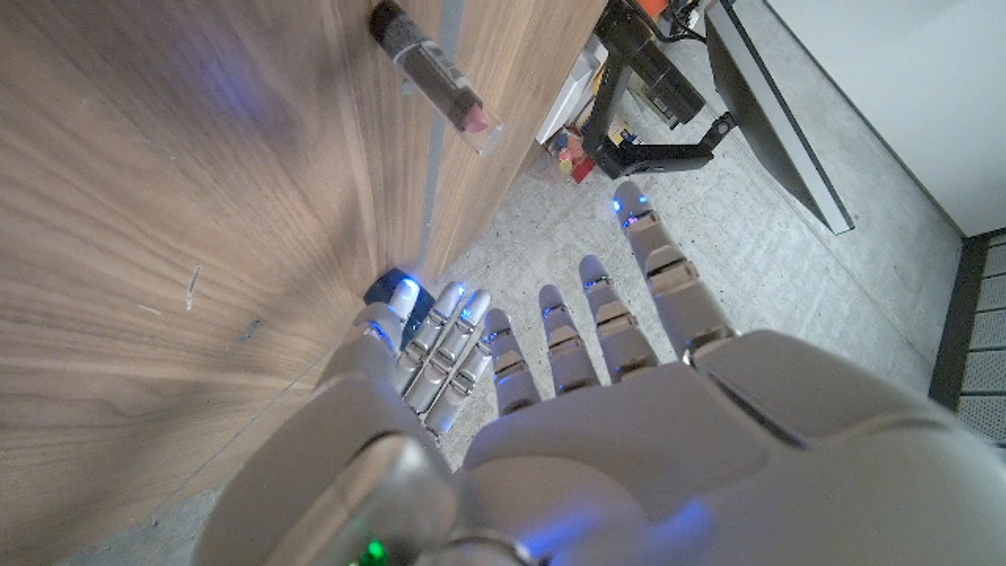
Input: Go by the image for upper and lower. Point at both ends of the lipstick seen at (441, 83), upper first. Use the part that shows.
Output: (374, 7) and (496, 146)
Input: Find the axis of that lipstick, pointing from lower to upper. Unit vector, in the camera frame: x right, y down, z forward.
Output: [-0.70, -0.72, -0.01]
